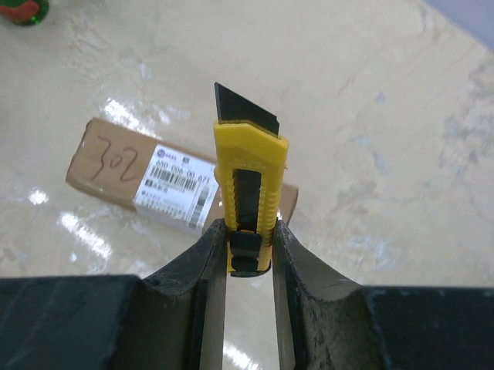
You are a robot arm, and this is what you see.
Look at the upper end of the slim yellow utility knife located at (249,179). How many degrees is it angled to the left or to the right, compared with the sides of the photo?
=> 2° left.
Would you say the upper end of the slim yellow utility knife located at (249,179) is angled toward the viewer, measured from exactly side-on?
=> Yes.
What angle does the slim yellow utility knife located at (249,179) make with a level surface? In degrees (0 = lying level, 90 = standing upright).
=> 58°.
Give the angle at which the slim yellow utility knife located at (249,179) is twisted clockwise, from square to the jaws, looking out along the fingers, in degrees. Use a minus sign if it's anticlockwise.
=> -1
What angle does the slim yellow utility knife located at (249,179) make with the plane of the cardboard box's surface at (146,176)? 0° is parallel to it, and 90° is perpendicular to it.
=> 58°.
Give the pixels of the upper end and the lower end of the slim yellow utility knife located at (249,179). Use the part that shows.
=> (246,81) and (252,275)
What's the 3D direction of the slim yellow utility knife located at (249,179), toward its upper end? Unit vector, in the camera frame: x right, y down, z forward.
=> (-0.03, -0.65, -0.76)
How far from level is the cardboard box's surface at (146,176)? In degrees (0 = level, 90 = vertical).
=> 0°.
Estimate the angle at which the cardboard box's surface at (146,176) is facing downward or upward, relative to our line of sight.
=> 11° up.
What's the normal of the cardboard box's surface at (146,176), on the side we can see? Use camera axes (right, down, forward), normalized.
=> (0.07, -0.16, -0.98)
